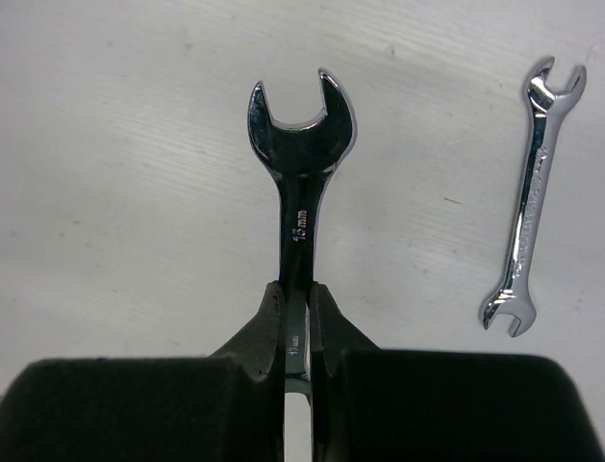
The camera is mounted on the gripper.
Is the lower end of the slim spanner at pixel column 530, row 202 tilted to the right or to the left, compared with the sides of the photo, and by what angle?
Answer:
11 degrees to the left
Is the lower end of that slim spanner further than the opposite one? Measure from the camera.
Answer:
yes
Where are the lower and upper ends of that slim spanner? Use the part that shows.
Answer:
column 504, row 334 and column 558, row 56
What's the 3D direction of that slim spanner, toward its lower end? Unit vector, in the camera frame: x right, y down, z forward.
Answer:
(0.04, 0.93, 0.36)
